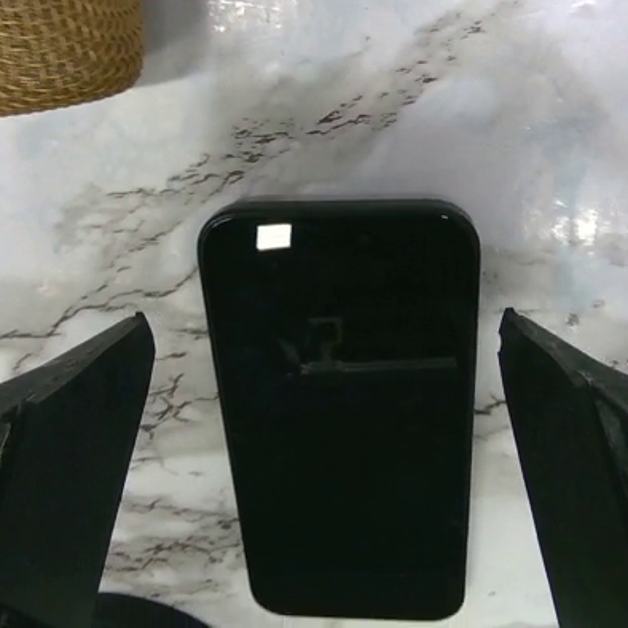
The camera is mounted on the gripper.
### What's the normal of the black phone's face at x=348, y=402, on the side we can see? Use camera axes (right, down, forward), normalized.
x=-0.13, y=0.48, z=-0.87

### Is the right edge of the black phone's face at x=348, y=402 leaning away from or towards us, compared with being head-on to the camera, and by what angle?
6° towards

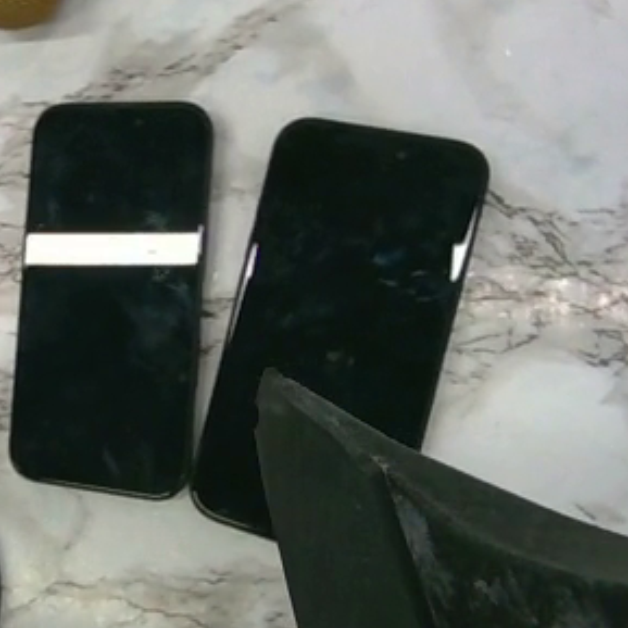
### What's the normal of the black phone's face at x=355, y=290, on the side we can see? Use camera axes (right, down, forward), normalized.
x=-0.09, y=-0.02, z=-1.00

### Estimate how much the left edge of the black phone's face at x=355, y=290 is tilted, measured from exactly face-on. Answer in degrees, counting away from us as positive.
3

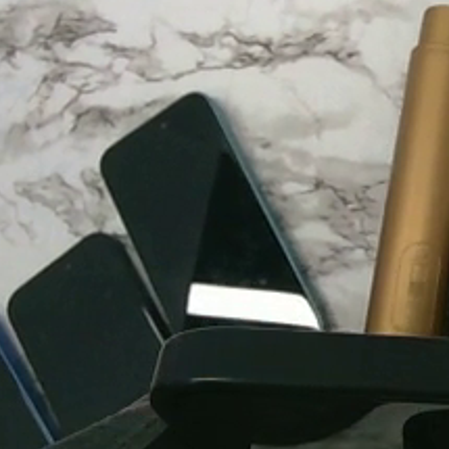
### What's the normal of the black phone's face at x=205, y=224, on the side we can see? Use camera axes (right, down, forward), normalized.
x=-0.51, y=-0.16, z=-0.84

